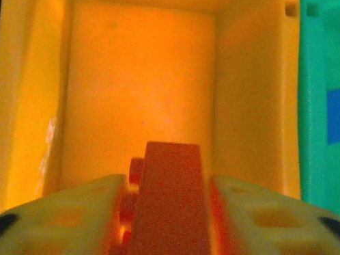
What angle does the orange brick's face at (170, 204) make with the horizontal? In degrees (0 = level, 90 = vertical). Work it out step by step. Normal (right, down, forward): (0.03, -0.84, -0.54)
Up: (0.19, 0.06, -0.98)
Result: 61 degrees
